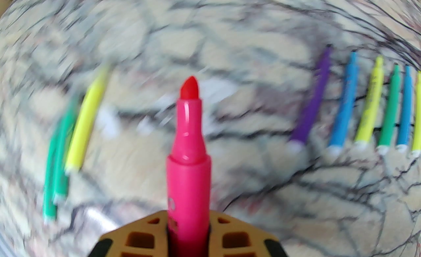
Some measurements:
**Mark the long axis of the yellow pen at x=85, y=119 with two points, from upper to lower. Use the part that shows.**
x=106, y=64 and x=70, y=175

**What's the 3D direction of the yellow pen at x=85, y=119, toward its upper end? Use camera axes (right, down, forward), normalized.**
(0.16, -0.95, 0.28)

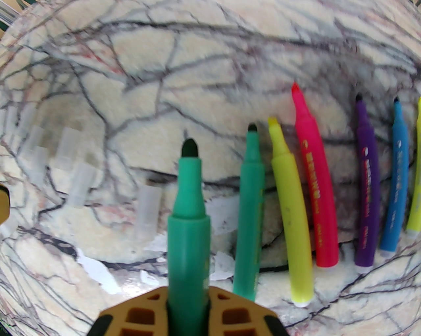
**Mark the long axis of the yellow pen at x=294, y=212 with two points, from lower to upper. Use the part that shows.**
x=302, y=307 and x=271, y=117

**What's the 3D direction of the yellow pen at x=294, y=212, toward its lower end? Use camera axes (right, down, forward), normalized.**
(0.19, 0.97, -0.17)

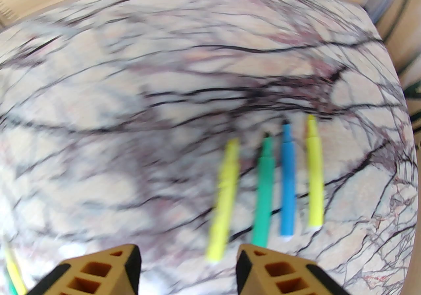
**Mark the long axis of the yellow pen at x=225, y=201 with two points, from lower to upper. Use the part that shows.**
x=213, y=262 and x=234, y=138

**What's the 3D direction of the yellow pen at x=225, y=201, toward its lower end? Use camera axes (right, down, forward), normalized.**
(-0.15, 0.96, -0.24)

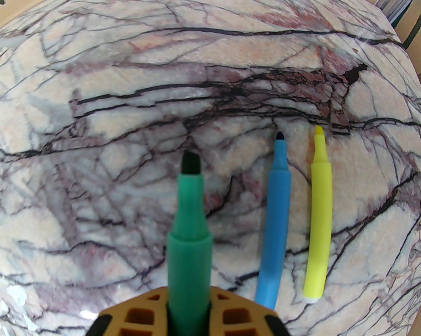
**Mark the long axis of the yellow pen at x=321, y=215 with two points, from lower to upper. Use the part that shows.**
x=310, y=303 and x=317, y=125

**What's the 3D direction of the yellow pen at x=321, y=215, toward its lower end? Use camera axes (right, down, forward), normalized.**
(-0.03, 0.98, -0.18)

